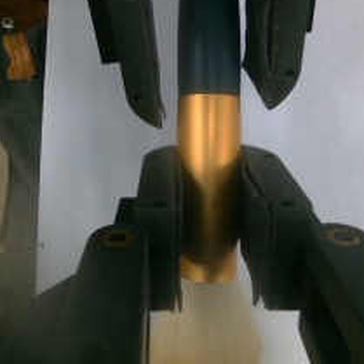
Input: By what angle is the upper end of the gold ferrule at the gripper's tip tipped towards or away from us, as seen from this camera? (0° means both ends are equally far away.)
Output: towards by 2°
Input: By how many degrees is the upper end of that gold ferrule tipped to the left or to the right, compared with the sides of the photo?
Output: 0°
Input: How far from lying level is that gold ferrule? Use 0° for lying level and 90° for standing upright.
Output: 6°
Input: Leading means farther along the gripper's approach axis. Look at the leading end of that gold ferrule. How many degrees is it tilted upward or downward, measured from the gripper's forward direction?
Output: up by 69°
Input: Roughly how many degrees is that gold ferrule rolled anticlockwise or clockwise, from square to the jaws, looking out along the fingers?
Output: anticlockwise by 1°
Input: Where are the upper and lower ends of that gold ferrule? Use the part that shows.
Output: column 209, row 94 and column 211, row 281
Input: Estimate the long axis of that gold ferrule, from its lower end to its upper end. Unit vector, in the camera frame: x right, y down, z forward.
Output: (0.00, -1.00, -0.02)
